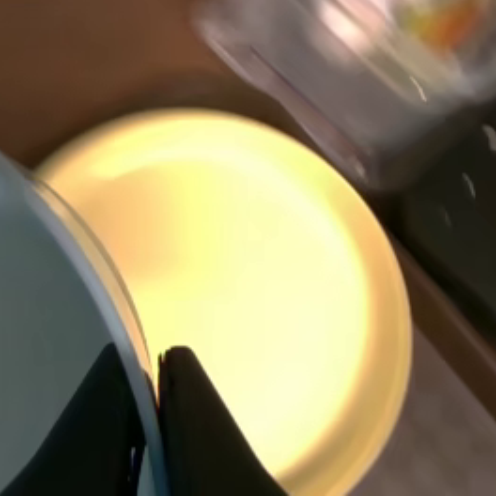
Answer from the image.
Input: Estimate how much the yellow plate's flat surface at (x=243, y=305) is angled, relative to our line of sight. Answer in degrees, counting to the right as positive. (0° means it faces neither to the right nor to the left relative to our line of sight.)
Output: 7
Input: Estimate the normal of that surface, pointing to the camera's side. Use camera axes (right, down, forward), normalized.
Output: (0.13, -0.21, -0.97)
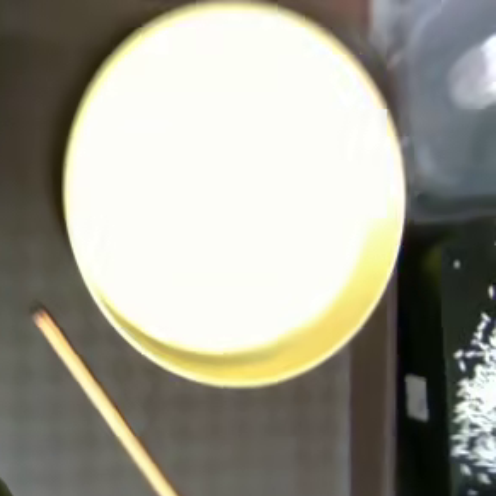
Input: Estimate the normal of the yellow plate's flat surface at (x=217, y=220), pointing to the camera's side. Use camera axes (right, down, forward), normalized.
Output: (0.60, -0.06, -0.80)
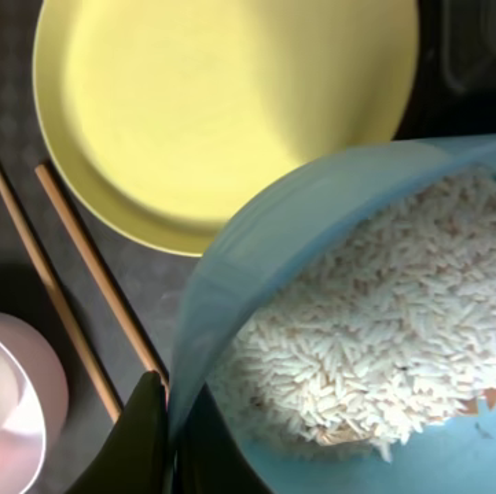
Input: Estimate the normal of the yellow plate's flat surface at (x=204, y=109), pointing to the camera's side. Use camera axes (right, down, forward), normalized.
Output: (-0.14, 0.16, -0.98)
